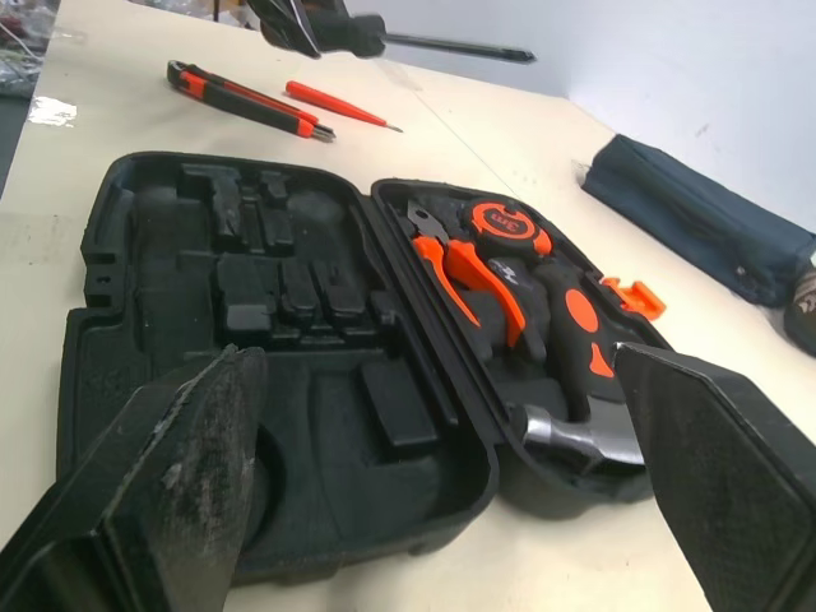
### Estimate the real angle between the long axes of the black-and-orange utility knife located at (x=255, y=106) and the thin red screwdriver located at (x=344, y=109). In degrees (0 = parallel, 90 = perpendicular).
6 deg.

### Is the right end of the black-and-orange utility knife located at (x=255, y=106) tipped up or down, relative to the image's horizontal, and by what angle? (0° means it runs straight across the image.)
20 deg down.

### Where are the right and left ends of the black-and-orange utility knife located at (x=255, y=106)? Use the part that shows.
(x=335, y=136) and (x=165, y=73)

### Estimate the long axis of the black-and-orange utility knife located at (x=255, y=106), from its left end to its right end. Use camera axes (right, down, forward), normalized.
[0.94, 0.32, 0.14]

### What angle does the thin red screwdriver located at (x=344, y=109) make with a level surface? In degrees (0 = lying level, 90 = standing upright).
9 deg.

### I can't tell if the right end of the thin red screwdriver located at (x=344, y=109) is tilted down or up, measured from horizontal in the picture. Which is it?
Down.

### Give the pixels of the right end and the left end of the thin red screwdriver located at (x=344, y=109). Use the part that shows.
(x=401, y=130) and (x=285, y=86)

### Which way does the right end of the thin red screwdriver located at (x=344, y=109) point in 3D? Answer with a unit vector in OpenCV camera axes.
[0.93, 0.27, 0.24]

